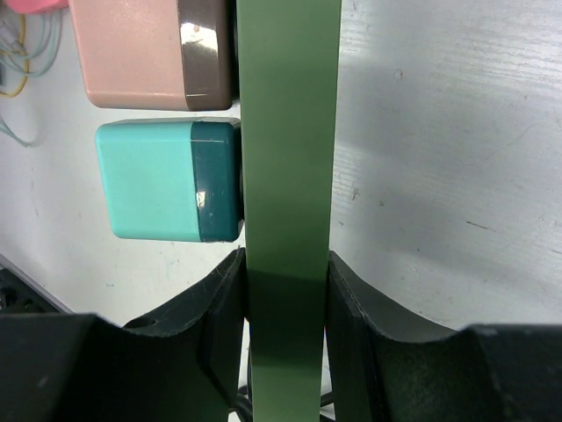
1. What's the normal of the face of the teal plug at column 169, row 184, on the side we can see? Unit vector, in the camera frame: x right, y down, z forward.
x=-0.13, y=0.34, z=-0.93
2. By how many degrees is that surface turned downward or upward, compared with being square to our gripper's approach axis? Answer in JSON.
{"direction": "up", "degrees": 30}
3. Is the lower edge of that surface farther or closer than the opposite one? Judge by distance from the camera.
farther
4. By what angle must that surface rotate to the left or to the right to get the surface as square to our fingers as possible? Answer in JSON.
{"turn": "right", "degrees": 7}
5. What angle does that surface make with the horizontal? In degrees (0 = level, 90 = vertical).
25°
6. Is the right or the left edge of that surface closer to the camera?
the right edge
